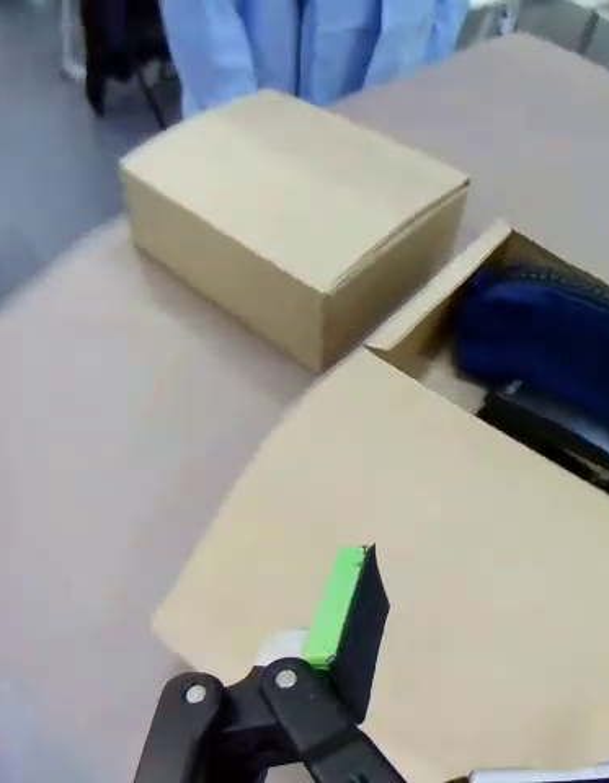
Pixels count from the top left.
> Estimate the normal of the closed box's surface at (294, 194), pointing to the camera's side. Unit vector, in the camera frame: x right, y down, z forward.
x=-0.02, y=-0.56, z=-0.83
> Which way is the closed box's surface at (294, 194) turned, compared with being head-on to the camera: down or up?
up
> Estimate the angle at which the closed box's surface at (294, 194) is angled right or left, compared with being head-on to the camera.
0 degrees
